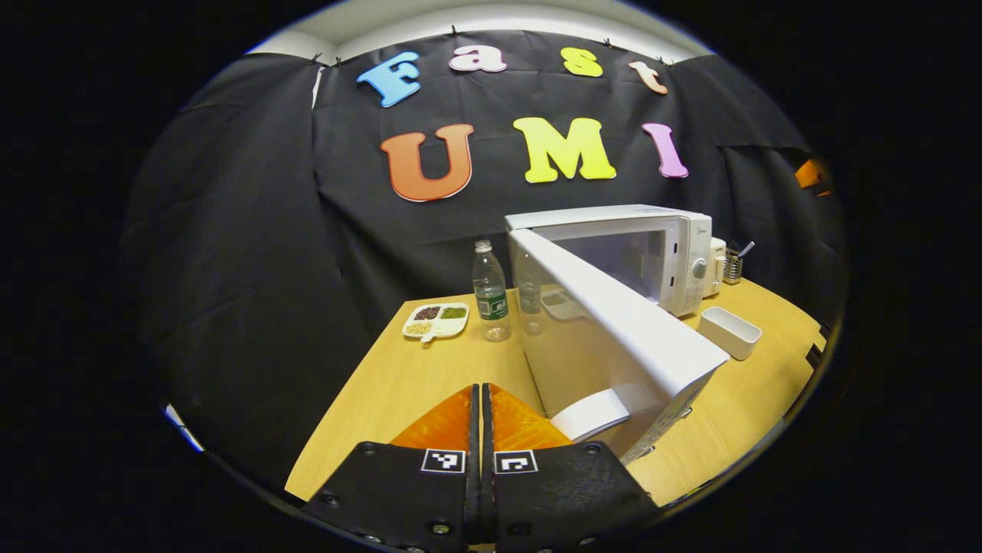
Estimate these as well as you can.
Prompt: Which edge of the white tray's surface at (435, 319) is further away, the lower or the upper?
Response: upper

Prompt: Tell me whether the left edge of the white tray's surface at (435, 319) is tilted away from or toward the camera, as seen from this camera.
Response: away

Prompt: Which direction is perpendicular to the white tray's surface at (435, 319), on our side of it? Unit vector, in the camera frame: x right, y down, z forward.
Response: x=-0.10, y=-0.91, z=-0.39

